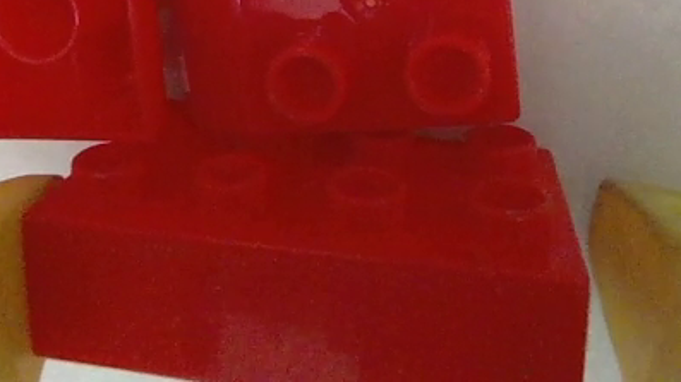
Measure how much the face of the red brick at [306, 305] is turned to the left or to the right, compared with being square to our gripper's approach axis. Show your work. Normal (right, down, forward): (-0.17, 0.41, -0.90)
Fingers: (-0.01, -0.70, 0.71)
Result: to the left by 11 degrees
